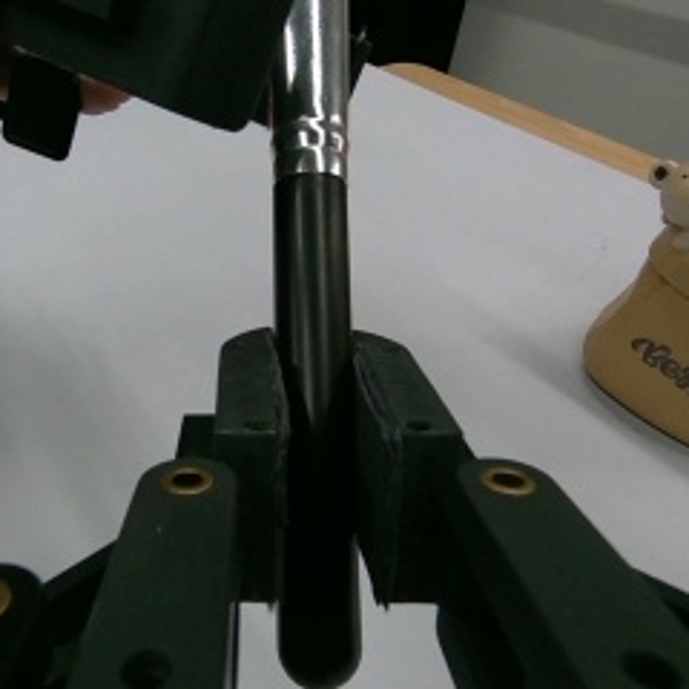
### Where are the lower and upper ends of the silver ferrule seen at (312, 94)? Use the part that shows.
(307, 180) and (318, 1)

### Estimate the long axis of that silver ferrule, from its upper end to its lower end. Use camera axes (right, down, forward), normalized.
(-0.05, 0.99, -0.12)

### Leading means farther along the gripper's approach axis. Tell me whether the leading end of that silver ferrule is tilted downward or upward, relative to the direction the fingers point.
Upward.

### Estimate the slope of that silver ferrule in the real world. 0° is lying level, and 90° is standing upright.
42 degrees.

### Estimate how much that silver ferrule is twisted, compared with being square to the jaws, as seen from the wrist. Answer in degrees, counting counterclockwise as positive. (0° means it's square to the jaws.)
-4

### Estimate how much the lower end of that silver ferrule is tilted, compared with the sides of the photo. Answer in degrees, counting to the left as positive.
3

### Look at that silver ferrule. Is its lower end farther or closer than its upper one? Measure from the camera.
Closer.

